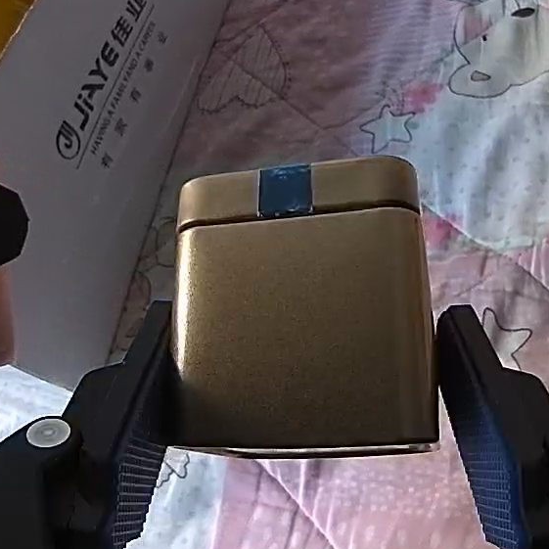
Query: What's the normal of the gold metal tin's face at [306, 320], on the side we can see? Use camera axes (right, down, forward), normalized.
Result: x=-0.26, y=-0.28, z=-0.92
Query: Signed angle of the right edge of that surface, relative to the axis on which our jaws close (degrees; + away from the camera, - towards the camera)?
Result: -12
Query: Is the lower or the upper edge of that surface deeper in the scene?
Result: the upper edge
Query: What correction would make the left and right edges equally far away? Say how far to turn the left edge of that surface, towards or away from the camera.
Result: turn it 13° towards the camera
